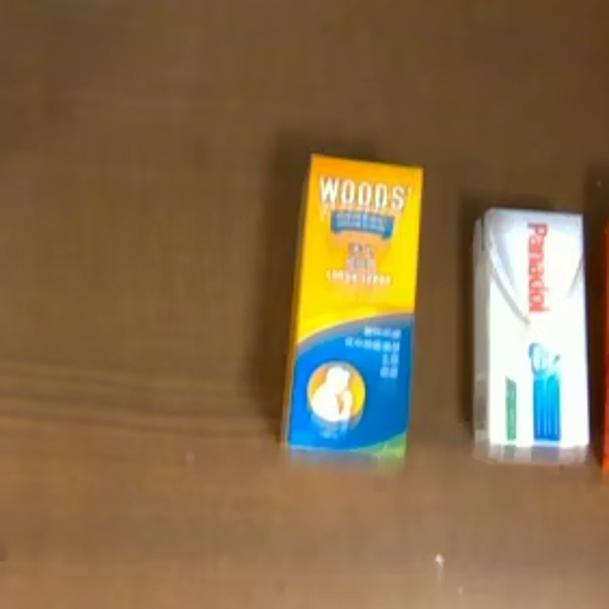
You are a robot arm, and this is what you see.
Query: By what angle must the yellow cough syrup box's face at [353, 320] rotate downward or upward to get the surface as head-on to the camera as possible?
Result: turn it 10° down
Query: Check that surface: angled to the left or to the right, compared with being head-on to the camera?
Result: right
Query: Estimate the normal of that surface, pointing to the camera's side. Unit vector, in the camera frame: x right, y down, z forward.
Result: (0.11, -0.20, -0.97)
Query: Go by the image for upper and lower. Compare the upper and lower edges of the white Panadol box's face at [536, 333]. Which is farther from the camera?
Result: upper
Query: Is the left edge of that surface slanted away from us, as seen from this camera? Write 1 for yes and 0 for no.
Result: 0
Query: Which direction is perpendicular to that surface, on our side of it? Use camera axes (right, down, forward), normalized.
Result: (0.09, -0.19, -0.98)
